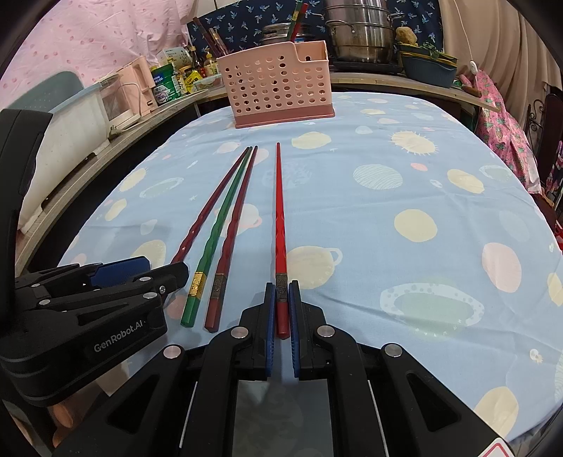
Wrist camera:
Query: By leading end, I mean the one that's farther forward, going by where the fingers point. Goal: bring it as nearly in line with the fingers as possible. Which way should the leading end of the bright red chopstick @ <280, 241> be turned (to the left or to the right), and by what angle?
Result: turn it 2 degrees right
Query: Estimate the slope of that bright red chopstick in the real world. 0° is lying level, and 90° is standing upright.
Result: 1 degree
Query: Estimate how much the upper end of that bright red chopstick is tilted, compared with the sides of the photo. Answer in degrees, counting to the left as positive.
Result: 1
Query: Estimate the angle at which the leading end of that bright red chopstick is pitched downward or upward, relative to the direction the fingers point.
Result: 31 degrees up
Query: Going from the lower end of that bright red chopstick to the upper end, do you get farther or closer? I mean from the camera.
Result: farther
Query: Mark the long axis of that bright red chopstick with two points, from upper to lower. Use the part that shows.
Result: <278, 142> and <282, 339>
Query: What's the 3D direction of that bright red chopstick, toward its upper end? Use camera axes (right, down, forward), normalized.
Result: x=-0.02, y=-0.70, z=0.72
